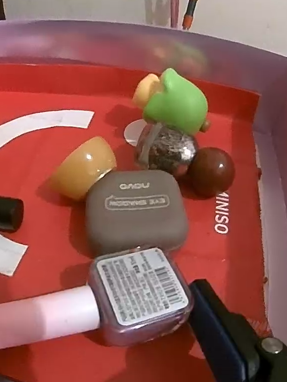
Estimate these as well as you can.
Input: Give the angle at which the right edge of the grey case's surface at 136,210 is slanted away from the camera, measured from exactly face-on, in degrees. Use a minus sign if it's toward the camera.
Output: 3
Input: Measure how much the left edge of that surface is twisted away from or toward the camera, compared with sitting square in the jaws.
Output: away from the camera by 5 deg
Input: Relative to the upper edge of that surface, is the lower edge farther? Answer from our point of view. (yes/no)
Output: no
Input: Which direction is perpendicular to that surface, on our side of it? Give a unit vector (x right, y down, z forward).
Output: (0.06, -0.63, -0.77)
